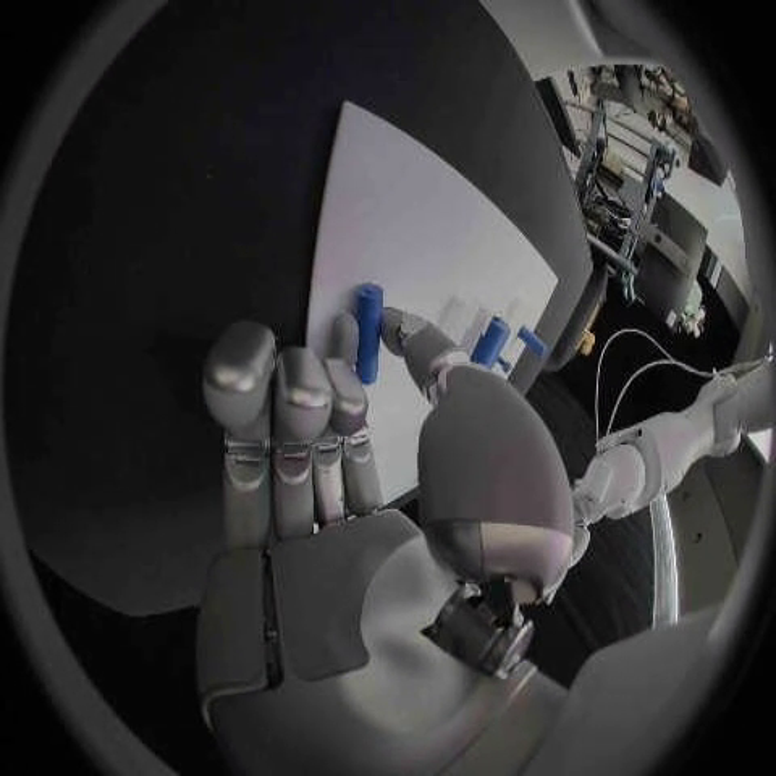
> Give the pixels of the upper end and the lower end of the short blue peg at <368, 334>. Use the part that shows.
<369, 283> and <369, 383>
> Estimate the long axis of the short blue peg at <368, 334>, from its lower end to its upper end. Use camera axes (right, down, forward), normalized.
x=0.05, y=-0.72, z=-0.69
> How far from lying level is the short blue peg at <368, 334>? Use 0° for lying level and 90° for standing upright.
2 deg
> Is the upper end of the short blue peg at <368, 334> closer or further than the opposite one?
closer
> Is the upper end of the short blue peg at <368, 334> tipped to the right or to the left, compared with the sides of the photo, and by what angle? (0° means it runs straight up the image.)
0 deg
